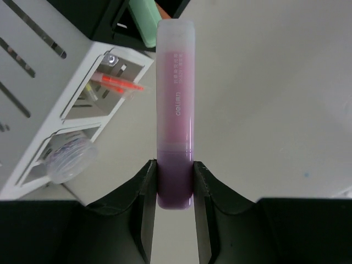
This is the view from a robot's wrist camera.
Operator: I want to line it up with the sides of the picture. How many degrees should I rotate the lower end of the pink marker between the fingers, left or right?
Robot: Turn it 1 degree right
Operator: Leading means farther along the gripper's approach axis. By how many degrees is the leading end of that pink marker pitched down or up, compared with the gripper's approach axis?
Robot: 45 degrees up
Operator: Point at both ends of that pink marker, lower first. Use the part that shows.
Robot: (173, 208) and (176, 19)
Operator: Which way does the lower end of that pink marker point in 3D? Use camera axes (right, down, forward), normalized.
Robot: [-0.01, 1.00, 0.07]
